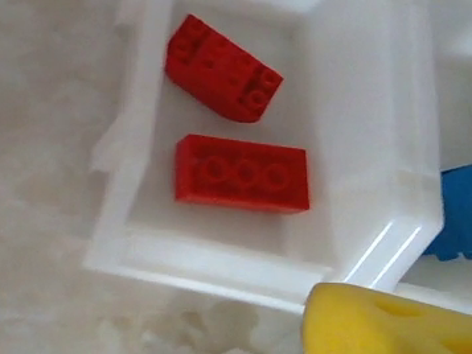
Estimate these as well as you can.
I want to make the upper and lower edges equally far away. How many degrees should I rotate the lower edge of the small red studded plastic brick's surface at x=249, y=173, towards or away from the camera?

Turn it away from the camera by 11 degrees.

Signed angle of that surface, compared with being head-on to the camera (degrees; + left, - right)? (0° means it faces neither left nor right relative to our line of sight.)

-26

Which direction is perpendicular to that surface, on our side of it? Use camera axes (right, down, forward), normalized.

[0.41, -0.17, -0.90]

